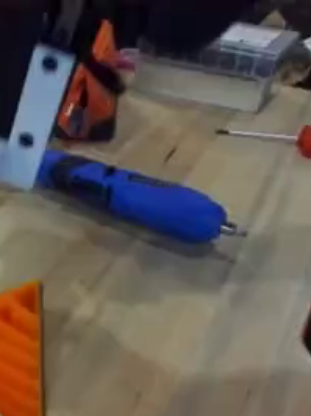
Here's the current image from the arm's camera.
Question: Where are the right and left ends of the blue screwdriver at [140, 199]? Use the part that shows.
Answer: [244, 234] and [41, 164]

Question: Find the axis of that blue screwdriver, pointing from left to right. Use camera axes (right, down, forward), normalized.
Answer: x=0.88, y=0.32, z=-0.34

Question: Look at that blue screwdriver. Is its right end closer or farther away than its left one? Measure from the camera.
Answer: Closer.

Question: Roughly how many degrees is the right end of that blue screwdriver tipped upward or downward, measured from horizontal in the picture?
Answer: 19° down.

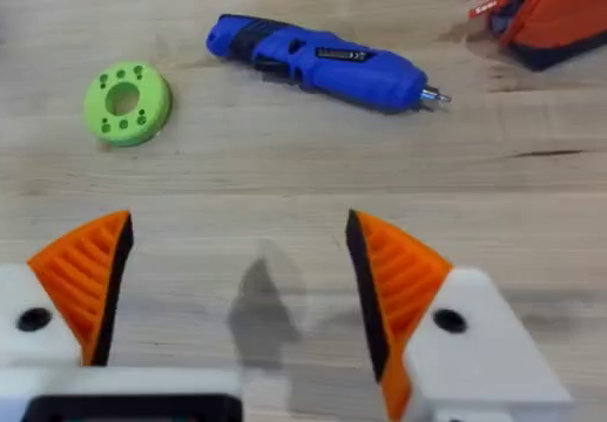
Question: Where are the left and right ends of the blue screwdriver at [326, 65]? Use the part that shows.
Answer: [210, 27] and [448, 104]

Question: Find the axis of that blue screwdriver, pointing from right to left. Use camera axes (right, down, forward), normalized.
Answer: x=-0.90, y=-0.40, z=0.16

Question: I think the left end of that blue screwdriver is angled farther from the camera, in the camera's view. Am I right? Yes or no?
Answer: Yes.

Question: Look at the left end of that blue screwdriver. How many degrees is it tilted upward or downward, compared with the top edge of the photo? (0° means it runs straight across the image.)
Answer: 18° up.

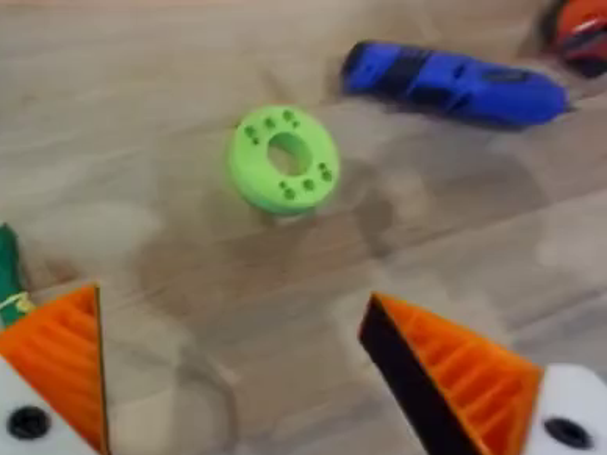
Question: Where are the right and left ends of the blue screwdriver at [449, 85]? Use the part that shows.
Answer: [568, 112] and [345, 61]

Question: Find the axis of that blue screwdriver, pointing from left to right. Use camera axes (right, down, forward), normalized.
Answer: x=0.88, y=0.18, z=0.43

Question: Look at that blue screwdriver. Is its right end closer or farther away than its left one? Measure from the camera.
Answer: Farther away.

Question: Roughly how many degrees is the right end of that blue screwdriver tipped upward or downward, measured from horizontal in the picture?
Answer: 13° down.

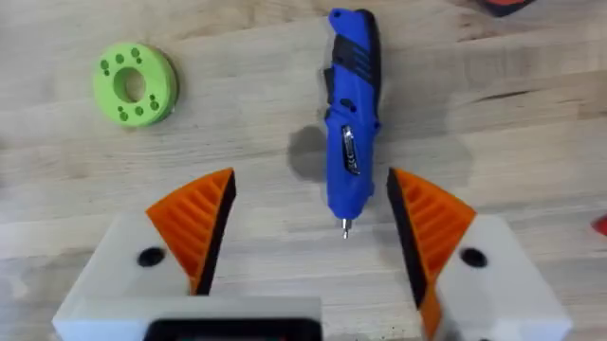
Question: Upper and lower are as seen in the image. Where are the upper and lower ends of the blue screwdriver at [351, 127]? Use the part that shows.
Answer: [356, 8] and [347, 238]

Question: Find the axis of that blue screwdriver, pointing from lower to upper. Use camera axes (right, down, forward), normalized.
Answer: x=0.02, y=-0.99, z=-0.14

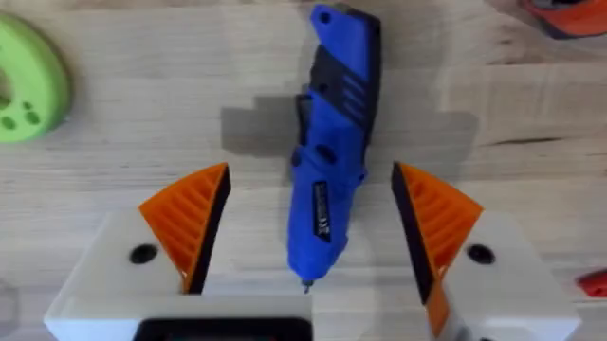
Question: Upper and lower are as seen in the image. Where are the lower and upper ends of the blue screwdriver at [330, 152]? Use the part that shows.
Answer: [305, 292] and [355, 7]

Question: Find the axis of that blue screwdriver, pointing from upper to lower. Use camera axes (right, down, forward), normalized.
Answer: x=-0.14, y=0.92, z=0.37

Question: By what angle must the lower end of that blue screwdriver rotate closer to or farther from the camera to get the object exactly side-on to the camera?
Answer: Turn it 22° closer to the camera.

